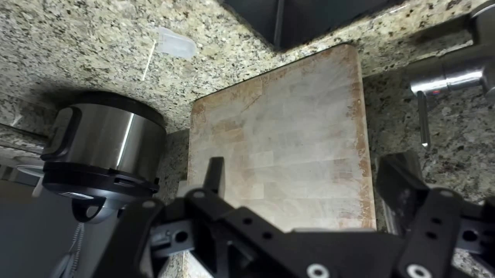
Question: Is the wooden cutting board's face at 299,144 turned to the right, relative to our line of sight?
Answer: nope

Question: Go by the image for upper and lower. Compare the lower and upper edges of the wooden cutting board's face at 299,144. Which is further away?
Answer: the upper edge

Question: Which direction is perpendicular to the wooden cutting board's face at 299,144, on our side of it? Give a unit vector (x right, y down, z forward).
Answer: x=-0.68, y=-0.17, z=-0.71

